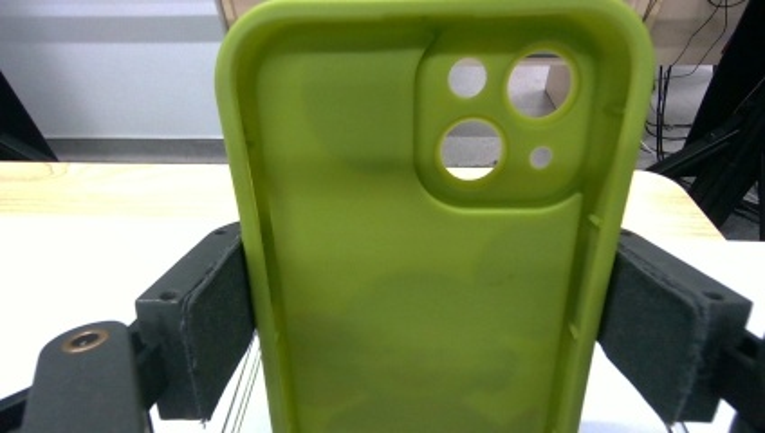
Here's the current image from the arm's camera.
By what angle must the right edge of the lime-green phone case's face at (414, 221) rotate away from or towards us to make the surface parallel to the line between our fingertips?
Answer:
Turn it 1 degree away from us
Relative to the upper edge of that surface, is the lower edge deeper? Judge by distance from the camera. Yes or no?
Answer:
Yes
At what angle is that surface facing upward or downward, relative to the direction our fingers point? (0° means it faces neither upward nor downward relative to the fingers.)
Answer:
0 degrees
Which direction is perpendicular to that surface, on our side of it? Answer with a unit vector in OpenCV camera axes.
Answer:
[-0.02, 0.31, -0.95]
